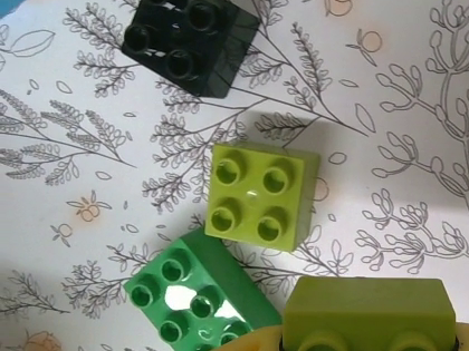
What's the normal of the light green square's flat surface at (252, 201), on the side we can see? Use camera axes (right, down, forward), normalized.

(-0.41, 0.13, -0.90)

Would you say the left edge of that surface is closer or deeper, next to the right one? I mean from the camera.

deeper

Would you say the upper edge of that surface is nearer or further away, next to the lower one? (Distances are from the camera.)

nearer

